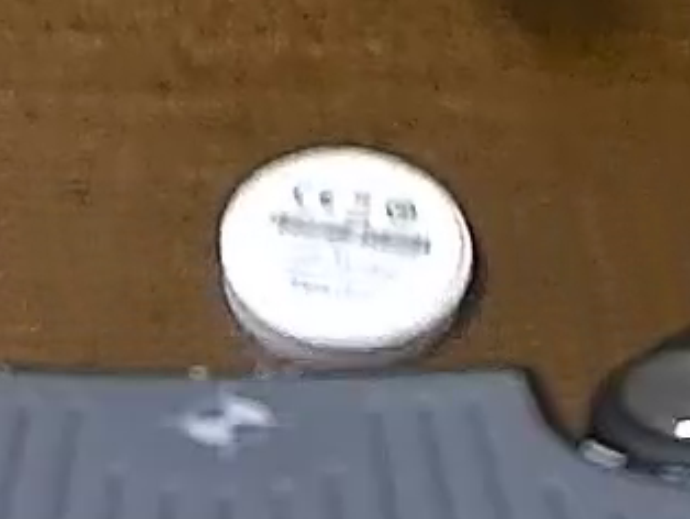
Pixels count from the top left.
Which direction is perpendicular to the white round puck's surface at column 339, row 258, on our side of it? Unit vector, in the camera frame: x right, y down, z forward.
[0.06, -0.54, -0.84]
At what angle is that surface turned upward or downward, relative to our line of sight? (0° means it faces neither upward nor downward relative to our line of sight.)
Up by 33 degrees
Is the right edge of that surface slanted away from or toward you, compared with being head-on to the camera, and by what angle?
Away by 4 degrees
